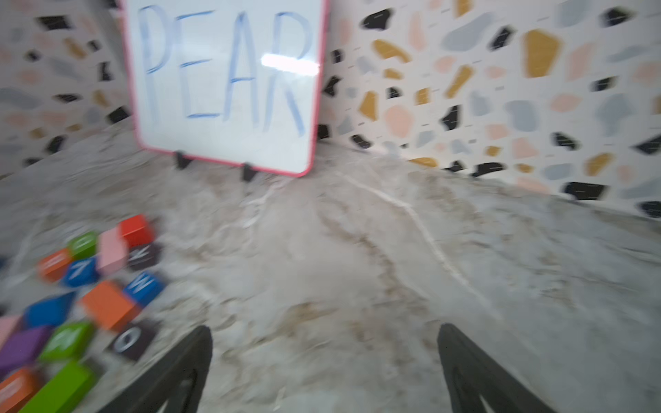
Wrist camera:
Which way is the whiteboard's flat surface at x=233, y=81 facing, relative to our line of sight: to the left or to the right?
left

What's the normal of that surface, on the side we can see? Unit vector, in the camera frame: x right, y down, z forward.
(-0.18, 0.27, -0.95)

